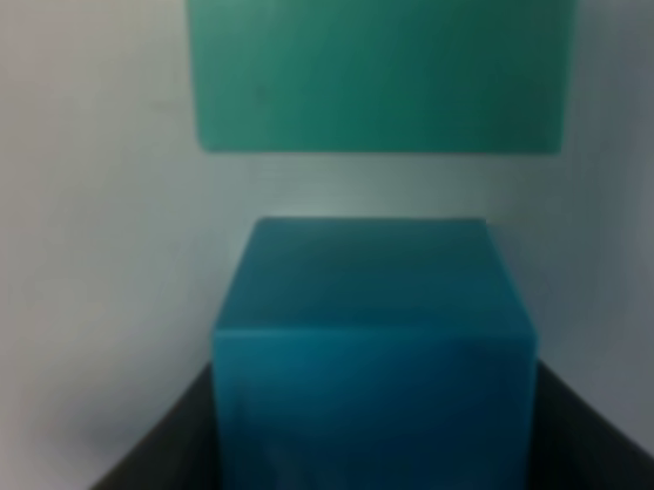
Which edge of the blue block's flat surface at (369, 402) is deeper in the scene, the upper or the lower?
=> Lower.
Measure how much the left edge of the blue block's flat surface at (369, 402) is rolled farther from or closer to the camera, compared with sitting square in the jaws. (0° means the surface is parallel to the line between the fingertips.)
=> Farther by 3 degrees.
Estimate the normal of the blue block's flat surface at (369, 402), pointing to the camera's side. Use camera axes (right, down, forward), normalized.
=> (-0.04, 0.36, -0.93)
